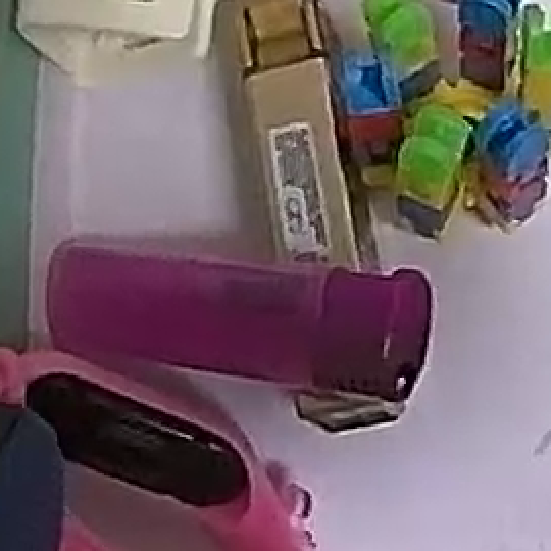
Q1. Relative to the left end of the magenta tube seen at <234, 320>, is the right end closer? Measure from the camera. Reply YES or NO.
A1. YES

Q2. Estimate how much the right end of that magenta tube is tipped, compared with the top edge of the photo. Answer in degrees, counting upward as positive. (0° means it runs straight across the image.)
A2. -9

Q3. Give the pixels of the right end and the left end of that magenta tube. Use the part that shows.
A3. <427, 349> and <43, 287>

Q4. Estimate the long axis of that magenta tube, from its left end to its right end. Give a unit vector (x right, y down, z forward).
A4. (0.77, 0.09, -0.63)

